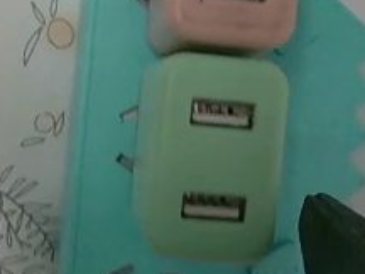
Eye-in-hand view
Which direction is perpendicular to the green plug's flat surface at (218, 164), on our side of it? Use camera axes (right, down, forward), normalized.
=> (0.20, 0.07, -0.98)
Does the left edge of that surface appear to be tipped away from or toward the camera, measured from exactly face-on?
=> Toward the camera
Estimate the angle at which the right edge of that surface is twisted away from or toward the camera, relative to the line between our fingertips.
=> Away from the camera by 9°
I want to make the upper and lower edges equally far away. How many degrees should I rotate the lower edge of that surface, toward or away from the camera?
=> Turn it toward the camera by 6°
